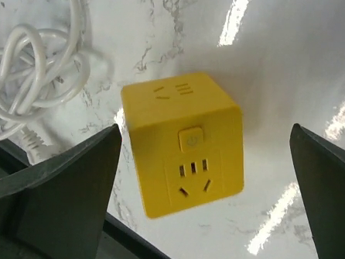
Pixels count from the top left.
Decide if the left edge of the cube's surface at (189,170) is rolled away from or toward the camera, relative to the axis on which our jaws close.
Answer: Toward the camera.
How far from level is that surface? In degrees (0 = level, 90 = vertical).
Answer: 42°.
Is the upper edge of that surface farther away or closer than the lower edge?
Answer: Closer.
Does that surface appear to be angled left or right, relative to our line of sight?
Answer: Right.
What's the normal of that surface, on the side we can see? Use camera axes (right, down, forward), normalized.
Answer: [0.17, 0.42, -0.89]
